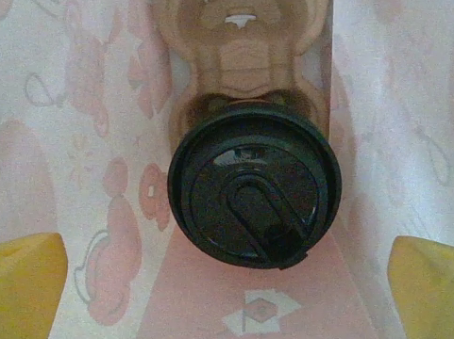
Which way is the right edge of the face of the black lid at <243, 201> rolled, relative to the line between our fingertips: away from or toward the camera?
toward the camera
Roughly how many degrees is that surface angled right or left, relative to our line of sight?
left by 7 degrees
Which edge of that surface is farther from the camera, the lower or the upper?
the lower edge
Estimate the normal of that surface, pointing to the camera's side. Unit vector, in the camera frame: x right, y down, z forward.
(-0.14, 0.38, -0.92)
